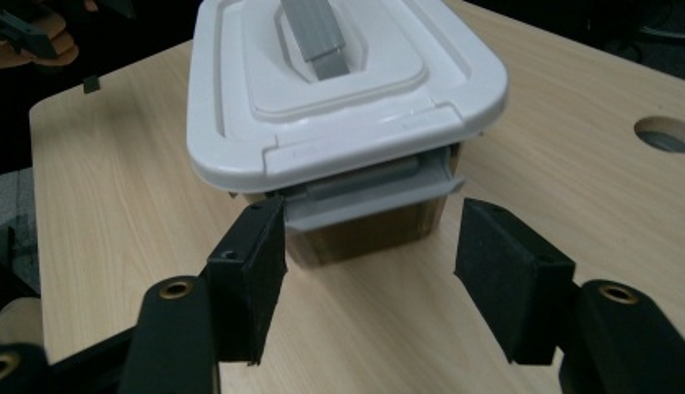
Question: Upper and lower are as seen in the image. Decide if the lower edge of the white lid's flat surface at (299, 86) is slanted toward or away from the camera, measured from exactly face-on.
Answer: Toward

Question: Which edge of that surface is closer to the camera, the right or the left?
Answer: Right

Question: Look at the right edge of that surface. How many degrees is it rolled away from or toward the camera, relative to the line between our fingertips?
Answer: 7 degrees toward

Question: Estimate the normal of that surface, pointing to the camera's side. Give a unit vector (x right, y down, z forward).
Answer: x=-0.10, y=-0.62, z=-0.78

